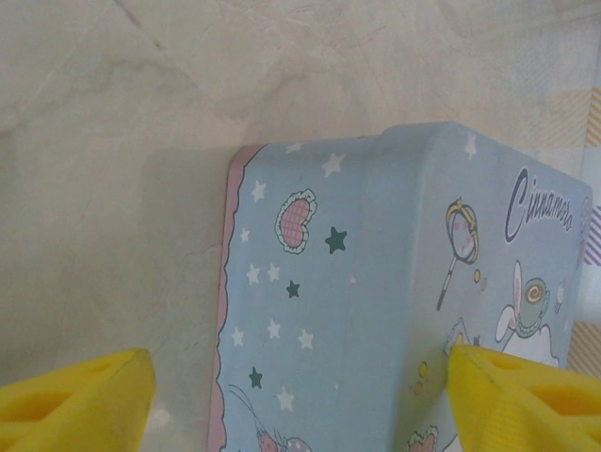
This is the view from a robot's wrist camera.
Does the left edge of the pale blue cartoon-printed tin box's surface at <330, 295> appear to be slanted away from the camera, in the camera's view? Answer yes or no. yes
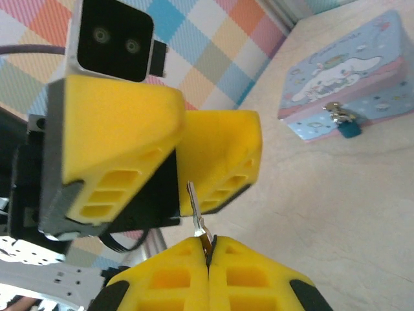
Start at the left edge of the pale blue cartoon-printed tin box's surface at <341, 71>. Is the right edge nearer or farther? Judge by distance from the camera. nearer
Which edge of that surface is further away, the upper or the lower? upper
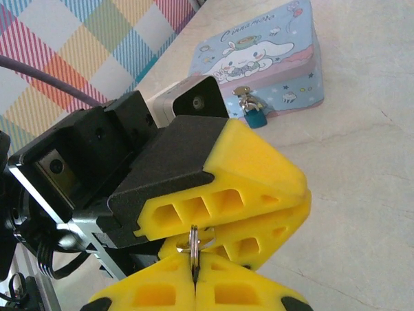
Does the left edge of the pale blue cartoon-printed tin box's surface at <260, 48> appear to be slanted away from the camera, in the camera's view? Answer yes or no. yes
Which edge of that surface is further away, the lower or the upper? upper
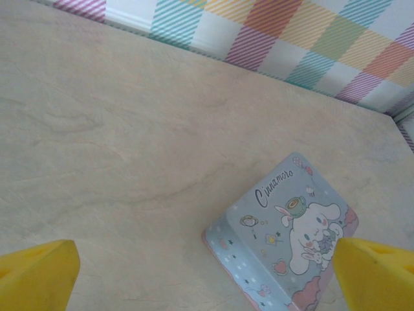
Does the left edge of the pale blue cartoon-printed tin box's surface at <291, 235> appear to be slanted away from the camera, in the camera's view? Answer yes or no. no
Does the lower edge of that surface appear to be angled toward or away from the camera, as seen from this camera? toward
